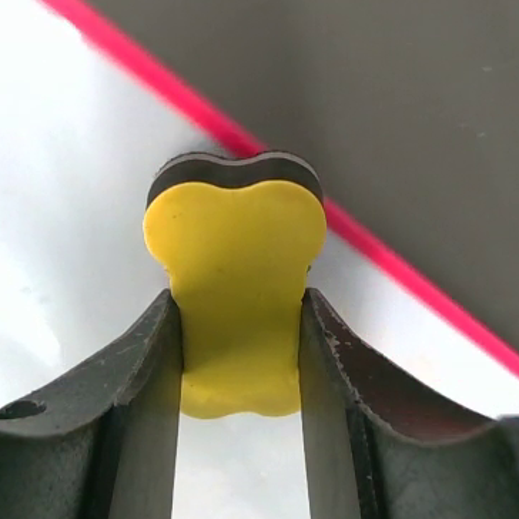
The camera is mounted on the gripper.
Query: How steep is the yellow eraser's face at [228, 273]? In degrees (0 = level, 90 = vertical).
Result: 36 degrees
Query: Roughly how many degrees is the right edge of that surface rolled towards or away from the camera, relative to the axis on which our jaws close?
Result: away by 4 degrees
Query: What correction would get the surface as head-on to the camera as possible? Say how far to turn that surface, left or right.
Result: turn it left by 2 degrees
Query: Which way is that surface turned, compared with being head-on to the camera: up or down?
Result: down
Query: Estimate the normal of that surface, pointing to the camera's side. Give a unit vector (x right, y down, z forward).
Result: [0.08, 0.52, -0.85]
